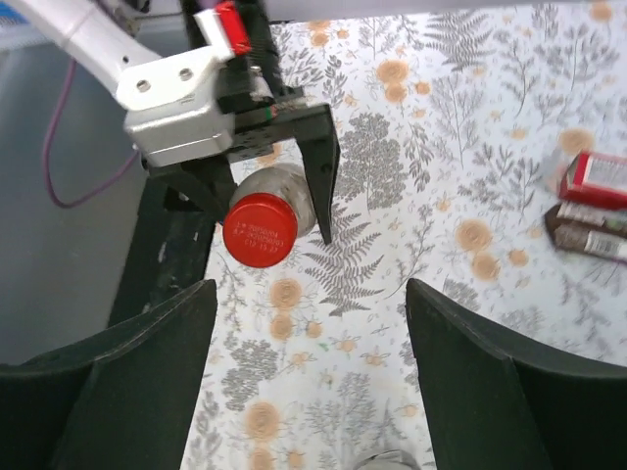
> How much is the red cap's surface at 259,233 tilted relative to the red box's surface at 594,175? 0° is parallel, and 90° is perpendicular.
47°
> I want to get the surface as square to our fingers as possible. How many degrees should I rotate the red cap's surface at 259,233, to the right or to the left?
0°
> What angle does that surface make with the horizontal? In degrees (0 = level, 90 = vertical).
48°
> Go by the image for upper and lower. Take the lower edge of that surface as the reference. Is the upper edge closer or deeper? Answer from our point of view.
closer
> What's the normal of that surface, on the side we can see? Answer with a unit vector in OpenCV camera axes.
x=-0.01, y=0.42, z=-0.91
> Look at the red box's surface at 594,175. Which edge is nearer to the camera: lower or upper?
lower
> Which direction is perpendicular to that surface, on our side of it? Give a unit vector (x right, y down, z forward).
x=-0.22, y=-0.34, z=-0.91
